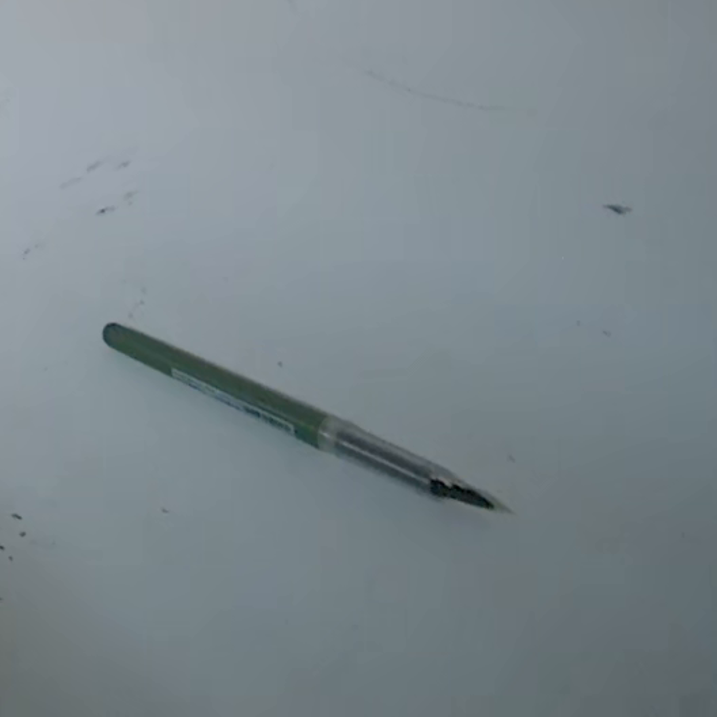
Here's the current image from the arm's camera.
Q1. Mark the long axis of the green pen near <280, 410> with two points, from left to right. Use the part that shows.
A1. <102, 331> and <504, 509>

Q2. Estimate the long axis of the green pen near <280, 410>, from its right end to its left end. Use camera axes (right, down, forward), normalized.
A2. (-0.92, -0.26, 0.30)

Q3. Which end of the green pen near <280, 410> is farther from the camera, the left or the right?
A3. Left

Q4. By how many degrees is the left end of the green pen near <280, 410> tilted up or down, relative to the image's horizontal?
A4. Up by 24 degrees

